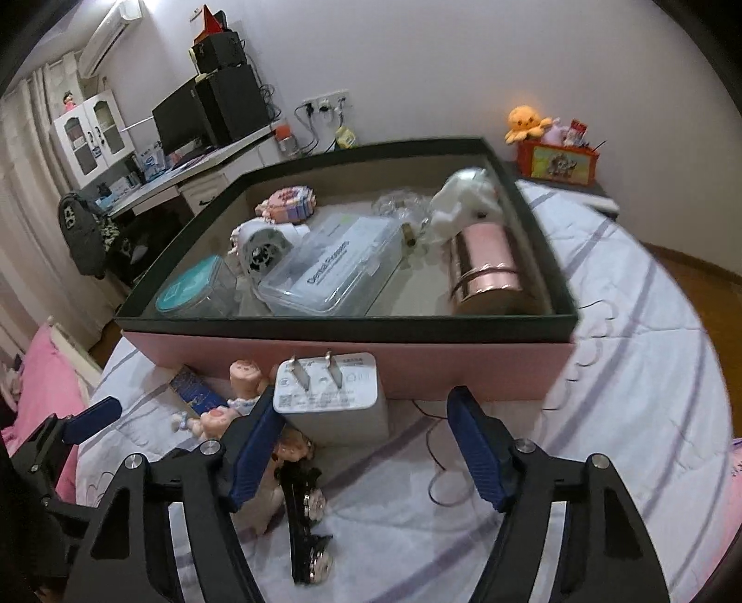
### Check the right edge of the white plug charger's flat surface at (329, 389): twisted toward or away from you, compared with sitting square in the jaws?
toward

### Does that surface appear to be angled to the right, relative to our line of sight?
no

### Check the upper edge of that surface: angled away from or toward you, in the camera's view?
away

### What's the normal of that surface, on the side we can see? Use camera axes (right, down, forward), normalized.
[-0.18, -0.61, -0.77]

